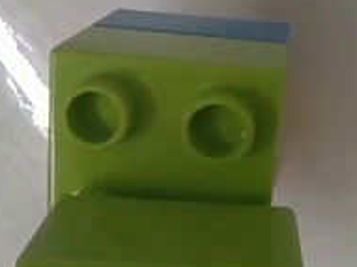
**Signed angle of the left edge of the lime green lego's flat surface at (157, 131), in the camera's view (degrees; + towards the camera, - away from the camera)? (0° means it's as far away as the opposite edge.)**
-8

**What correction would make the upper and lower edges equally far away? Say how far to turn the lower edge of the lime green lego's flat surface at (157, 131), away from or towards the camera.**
turn it towards the camera by 13°

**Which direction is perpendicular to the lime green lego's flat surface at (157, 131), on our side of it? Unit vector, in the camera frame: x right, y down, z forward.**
[-0.10, 0.22, -0.97]

